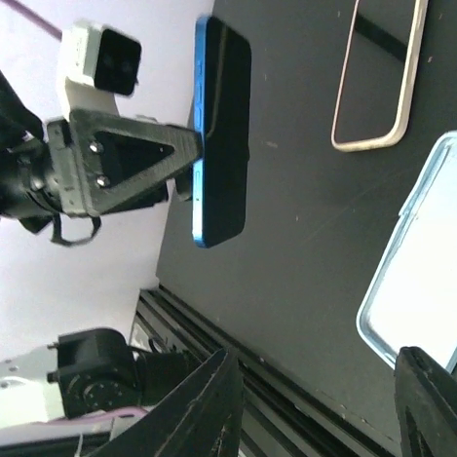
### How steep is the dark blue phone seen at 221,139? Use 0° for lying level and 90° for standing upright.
15 degrees

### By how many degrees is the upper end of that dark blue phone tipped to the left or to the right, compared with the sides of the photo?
right by 1 degree

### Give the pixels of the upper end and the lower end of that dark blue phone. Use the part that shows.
223,18 and 220,247

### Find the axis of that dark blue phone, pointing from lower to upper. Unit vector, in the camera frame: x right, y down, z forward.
(0.01, -0.97, -0.23)

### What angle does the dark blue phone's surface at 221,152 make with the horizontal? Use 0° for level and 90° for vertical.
66 degrees

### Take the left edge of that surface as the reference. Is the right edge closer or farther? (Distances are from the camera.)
farther

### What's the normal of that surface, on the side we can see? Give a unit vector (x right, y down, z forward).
(0.74, 0.18, -0.65)

